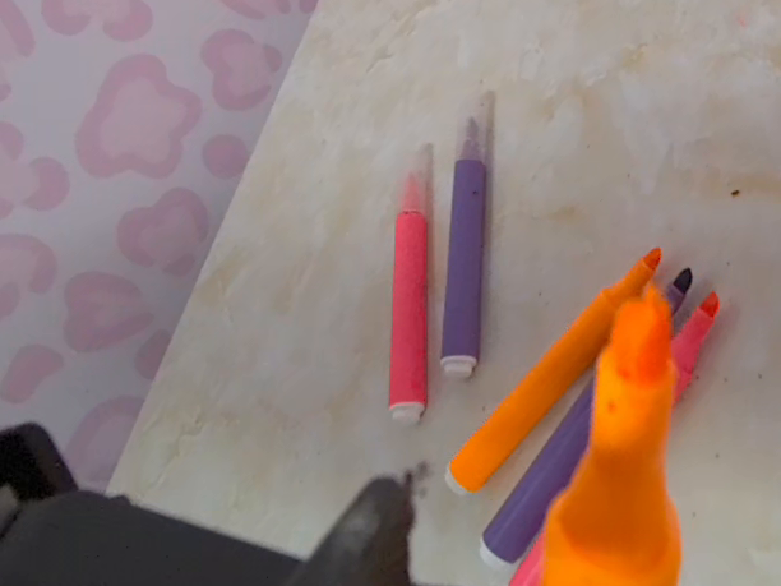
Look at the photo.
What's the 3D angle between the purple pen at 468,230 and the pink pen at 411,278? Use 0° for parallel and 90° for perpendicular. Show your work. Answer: Ends: upper 478,92; lower 458,378
Axis, lower to upper (right, down, forward): x=0.09, y=-0.89, z=0.45
Other ends: upper 416,144; lower 405,422
Other axis, lower to upper: x=0.02, y=-0.84, z=0.54
Result: 7 degrees
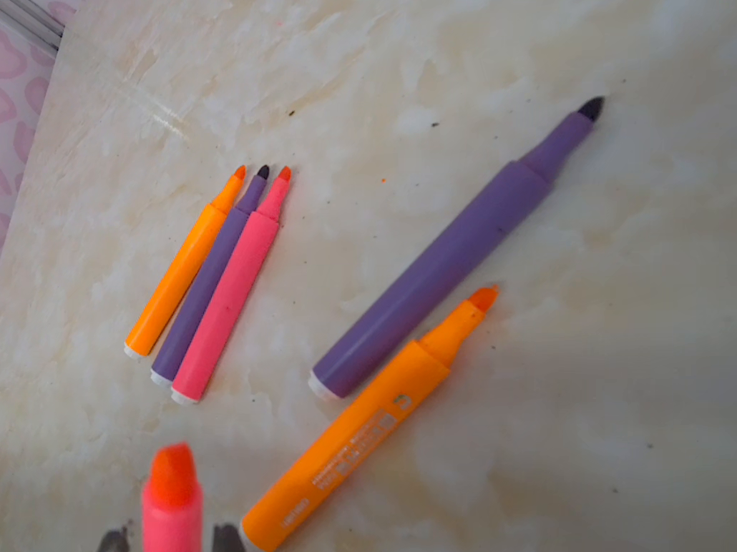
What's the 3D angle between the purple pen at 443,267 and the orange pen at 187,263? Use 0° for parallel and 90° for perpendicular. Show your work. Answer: Ends: lower 318,395; upper 606,99
Axis, upper to lower (right, down, forward): x=-0.66, y=0.74, z=0.08
Other ends: upper 244,166; lower 131,357
Other axis, lower to upper: x=0.56, y=-0.83, z=0.03
Result: 10 degrees
